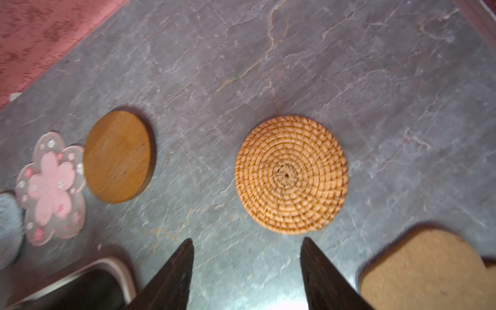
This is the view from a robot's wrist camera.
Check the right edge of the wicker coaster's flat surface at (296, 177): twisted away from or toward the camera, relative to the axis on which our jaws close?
toward the camera
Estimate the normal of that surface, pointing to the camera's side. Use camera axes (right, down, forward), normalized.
[-0.26, -0.07, -0.96]
